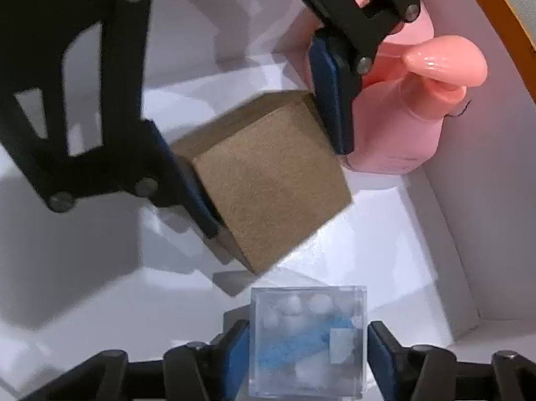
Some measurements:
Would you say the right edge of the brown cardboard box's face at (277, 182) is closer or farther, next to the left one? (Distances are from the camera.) Farther
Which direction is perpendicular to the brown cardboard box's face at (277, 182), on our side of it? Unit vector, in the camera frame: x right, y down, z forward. x=0.42, y=0.04, z=-0.90
